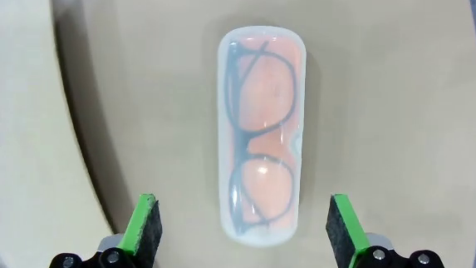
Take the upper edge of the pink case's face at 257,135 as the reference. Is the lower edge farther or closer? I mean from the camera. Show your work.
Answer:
Normal (right, down, forward): x=-0.18, y=0.25, z=-0.95
Result: Farther.
